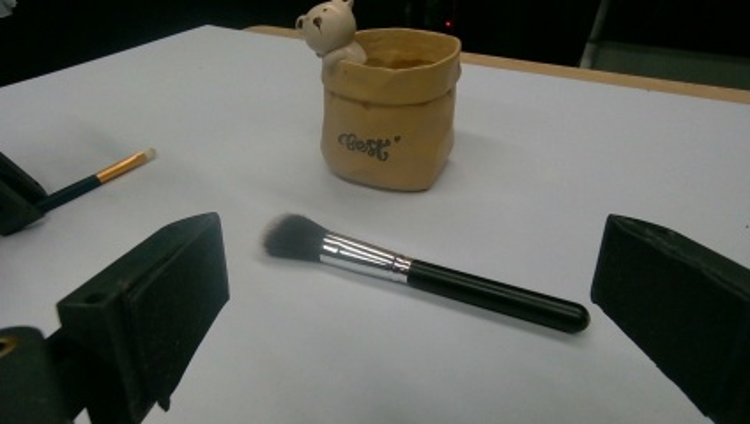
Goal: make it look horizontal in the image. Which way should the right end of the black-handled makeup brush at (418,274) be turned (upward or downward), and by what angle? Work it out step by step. Ends: right (588,324); left (268,230)
Result: turn it 16° upward
